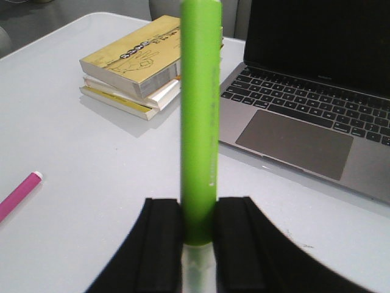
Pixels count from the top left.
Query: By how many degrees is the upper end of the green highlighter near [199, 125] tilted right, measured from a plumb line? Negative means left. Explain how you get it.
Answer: Ends: upper [202, 0]; lower [196, 245]
Axis, lower to upper (right, down, forward): (0.02, -0.96, -0.29)
Up: (-0.08, -0.69, -0.72)
Result: 8
